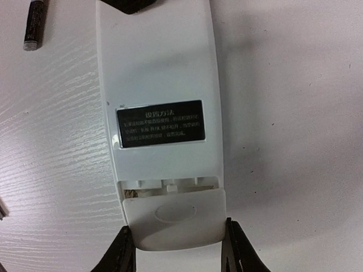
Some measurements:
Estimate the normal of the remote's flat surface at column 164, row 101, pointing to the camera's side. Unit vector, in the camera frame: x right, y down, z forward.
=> (-0.02, 0.18, -0.98)
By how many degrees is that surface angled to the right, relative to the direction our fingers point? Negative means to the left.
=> -3
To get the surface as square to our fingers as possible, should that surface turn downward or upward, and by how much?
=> turn it 16° down
